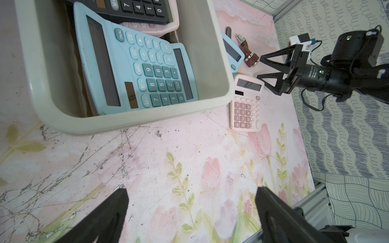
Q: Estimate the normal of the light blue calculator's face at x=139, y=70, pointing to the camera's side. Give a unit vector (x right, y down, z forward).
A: (0.72, -0.22, -0.66)
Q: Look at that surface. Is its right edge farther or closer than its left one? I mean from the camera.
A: Farther
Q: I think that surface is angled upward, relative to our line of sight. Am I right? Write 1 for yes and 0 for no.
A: 1
